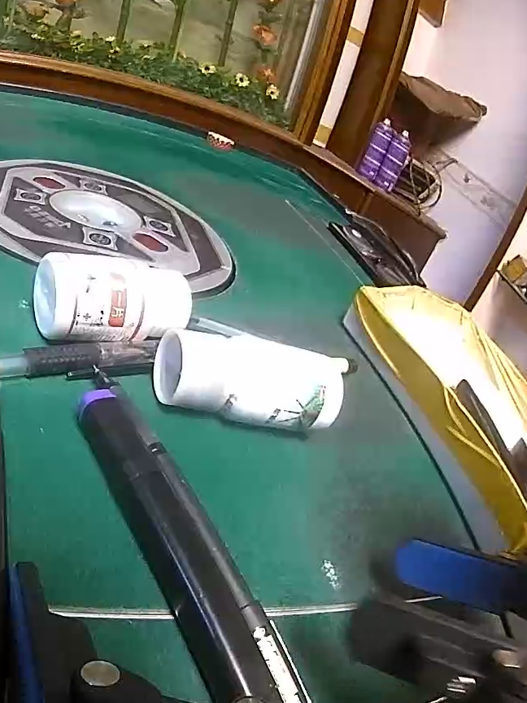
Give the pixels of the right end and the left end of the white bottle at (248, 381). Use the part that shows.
(342, 402) and (154, 363)

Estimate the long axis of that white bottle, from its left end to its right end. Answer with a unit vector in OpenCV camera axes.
x=0.85, y=0.17, z=0.49

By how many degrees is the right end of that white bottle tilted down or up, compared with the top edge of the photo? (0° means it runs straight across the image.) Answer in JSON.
{"direction": "down", "degrees": 12}

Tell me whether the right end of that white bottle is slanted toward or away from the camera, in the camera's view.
Away.

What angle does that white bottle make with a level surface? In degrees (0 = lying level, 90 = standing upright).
3°.

